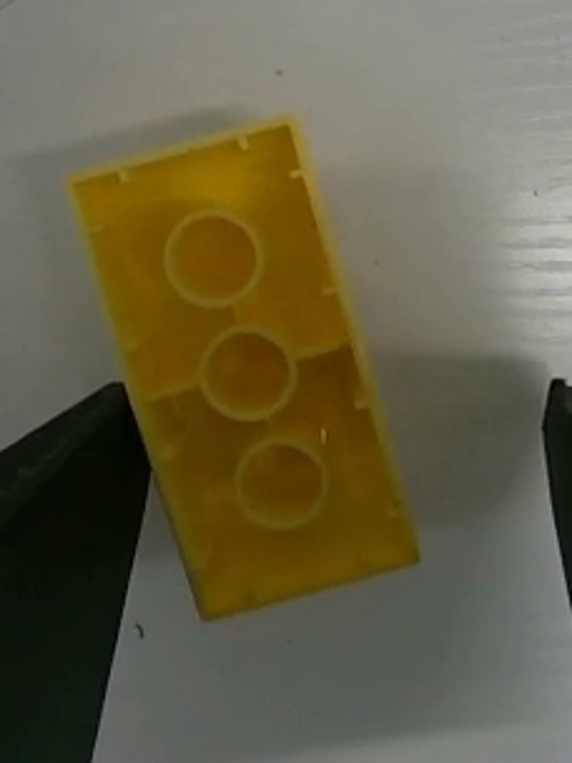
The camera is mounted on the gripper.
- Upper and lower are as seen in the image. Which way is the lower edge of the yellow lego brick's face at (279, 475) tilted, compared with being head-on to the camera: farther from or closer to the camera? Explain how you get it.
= Normal (right, down, forward): [-0.04, 0.25, -0.97]
Result: farther
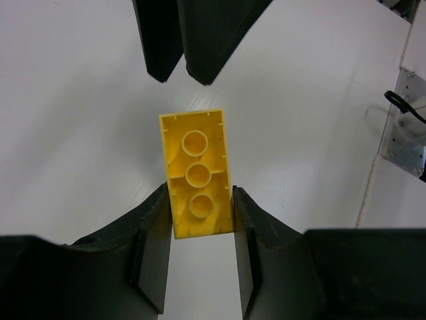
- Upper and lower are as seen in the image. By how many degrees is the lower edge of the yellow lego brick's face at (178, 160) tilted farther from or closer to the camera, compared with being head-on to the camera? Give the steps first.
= Normal (right, down, forward): [0.08, 0.05, -1.00]
Result: 3° farther
